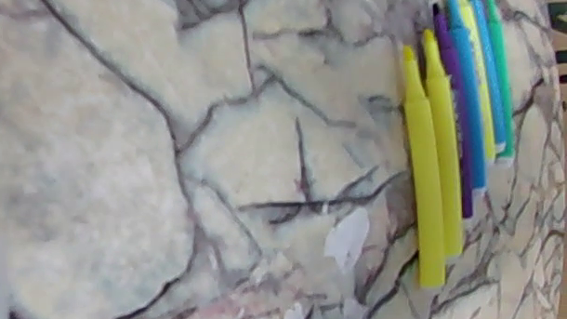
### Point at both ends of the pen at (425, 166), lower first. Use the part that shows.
(431, 287) and (405, 46)

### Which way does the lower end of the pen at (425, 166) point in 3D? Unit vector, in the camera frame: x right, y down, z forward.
x=0.17, y=0.97, z=0.15

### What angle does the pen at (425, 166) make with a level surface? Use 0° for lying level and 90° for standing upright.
0 deg

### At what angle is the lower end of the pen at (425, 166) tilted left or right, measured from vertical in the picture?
6 deg right

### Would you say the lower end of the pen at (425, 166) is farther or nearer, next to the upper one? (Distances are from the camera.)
Farther

